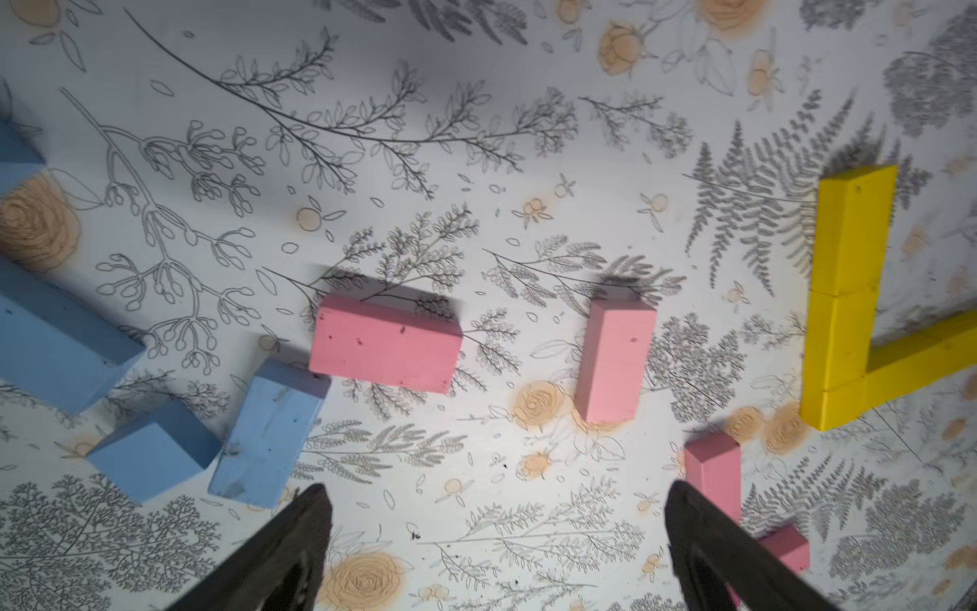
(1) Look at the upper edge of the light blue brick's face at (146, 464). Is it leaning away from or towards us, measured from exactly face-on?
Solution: towards
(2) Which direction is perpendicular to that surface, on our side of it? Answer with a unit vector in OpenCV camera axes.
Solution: [0.19, 0.32, -0.93]
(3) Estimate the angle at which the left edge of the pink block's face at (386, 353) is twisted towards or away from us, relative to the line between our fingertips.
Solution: 10° towards
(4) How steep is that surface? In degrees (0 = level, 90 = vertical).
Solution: 2°
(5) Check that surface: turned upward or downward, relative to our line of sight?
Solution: down
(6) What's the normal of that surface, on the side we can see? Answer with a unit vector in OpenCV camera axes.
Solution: [0.17, 0.34, -0.92]
